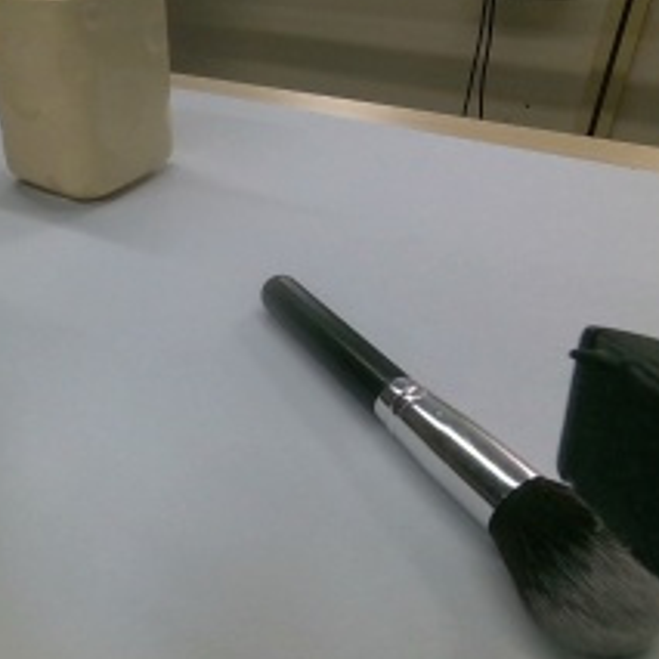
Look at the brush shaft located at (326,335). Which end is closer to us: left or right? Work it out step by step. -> Ends: right (388,391); left (268,282)
Axis, left to right (right, down, forward): [0.56, 0.51, -0.66]
Result: right
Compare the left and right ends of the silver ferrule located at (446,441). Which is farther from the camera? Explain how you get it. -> Ends: right (511,500); left (386,387)
Axis, left to right (right, down, forward): [0.54, 0.49, -0.68]
Result: left
